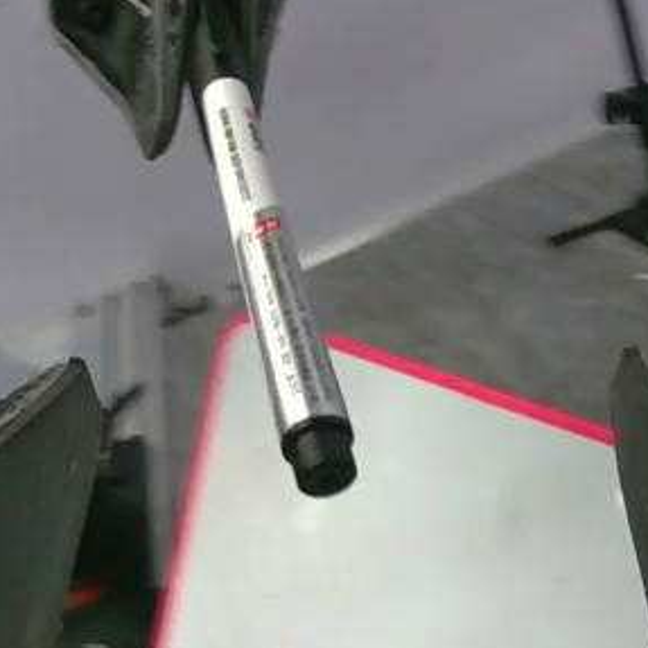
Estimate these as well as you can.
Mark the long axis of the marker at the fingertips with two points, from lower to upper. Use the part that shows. (x=334, y=495) and (x=215, y=80)
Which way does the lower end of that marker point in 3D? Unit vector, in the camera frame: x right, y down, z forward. x=0.22, y=0.67, z=-0.70
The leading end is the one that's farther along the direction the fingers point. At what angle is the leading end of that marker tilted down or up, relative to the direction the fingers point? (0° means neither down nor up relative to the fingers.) down by 10°
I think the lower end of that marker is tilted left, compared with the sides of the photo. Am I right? nope
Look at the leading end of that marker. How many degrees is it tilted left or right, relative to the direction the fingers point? left by 15°
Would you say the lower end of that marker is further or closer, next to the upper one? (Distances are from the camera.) closer
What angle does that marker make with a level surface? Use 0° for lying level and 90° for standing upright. 6°
